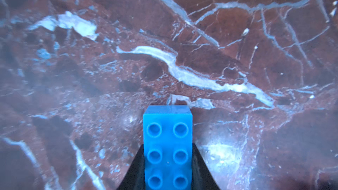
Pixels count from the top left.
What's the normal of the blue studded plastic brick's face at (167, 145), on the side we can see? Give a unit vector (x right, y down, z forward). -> [-0.01, 0.14, -0.99]
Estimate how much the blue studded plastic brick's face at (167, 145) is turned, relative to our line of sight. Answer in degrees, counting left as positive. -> 1
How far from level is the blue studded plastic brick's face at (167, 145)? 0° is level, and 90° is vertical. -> 5°
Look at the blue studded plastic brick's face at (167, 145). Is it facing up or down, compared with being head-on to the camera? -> down
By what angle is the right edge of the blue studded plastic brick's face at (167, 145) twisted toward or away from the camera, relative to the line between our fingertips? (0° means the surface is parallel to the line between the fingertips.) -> toward the camera by 1°
